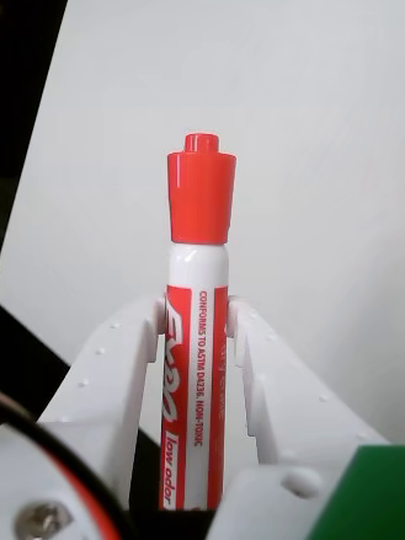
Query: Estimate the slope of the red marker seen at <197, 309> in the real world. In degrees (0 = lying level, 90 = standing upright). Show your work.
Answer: Ends: upper <203, 134>; lower <190, 509>
Axis, lower to upper (right, down, forward): (0.04, -0.99, -0.15)
Up: (-0.49, 0.19, -0.85)
Result: 5 degrees
